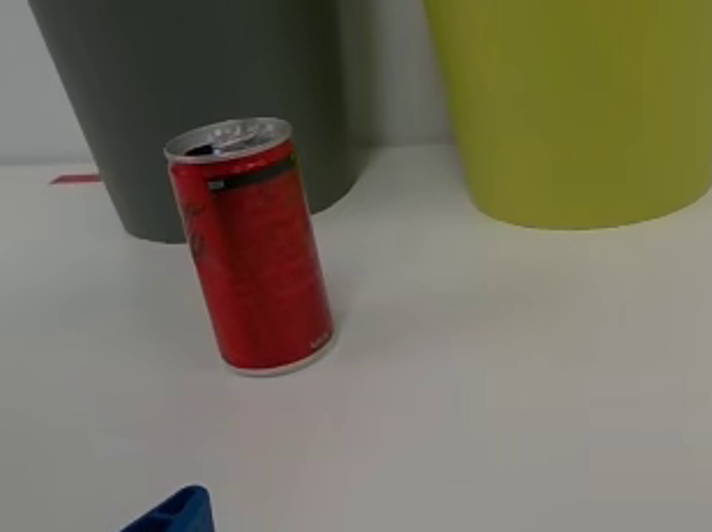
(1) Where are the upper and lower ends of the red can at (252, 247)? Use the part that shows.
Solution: (225, 122) and (278, 372)
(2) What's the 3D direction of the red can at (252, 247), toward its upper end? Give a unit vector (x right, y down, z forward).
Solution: (-0.15, -0.90, -0.42)
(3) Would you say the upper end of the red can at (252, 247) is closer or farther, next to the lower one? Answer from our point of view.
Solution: Closer
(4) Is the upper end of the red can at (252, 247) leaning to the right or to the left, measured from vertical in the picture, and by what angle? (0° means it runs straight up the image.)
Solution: To the left by 12°
